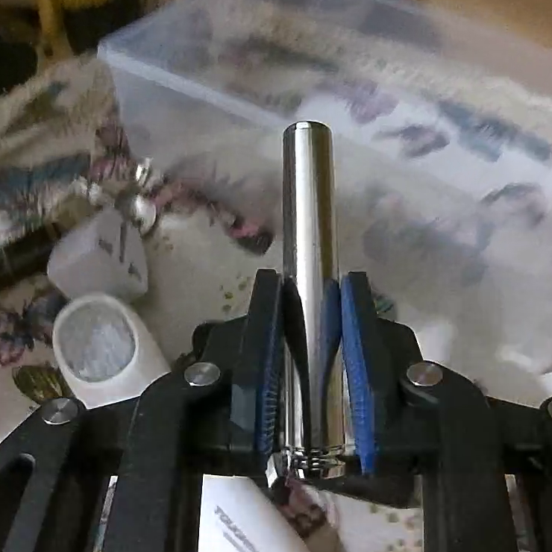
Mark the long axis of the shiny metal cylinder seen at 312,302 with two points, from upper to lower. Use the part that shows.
307,121 and 316,480
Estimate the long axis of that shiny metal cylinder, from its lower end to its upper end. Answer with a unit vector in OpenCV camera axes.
[0.01, -0.94, 0.34]
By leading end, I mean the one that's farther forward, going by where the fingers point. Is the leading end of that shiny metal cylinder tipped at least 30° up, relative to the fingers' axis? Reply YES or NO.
YES
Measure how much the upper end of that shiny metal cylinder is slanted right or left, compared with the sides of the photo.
left by 1°
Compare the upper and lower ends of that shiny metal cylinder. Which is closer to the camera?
lower
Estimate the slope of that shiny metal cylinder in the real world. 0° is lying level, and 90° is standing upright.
13°
